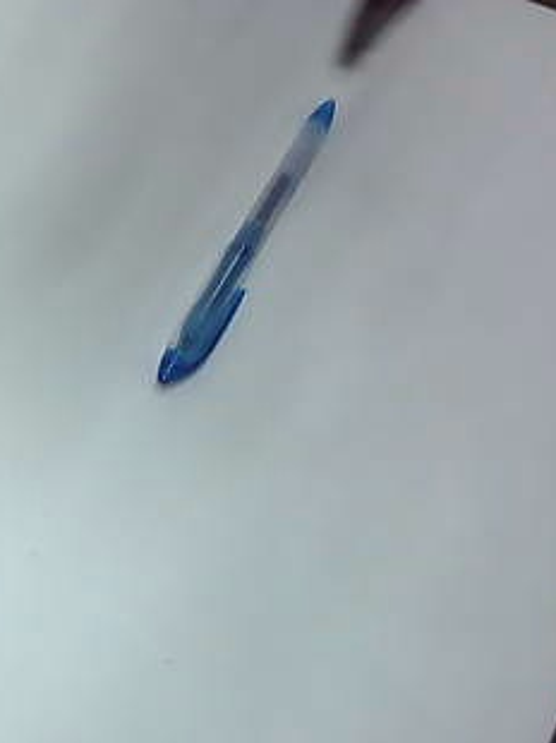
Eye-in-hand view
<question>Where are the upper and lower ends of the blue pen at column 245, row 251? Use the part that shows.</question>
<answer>column 329, row 99 and column 168, row 388</answer>
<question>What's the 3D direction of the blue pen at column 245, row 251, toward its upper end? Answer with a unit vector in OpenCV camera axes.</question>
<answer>[0.32, -0.70, 0.64]</answer>
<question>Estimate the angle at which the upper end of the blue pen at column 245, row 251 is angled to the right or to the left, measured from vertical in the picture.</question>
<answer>29 degrees to the right</answer>
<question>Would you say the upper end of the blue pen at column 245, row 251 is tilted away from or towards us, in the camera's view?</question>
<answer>away from us</answer>
